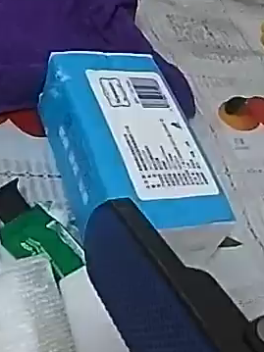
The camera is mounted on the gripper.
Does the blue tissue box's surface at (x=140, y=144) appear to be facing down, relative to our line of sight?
no

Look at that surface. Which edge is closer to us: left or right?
the left edge

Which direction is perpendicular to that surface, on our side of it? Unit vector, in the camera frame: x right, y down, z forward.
[0.38, -0.62, -0.68]

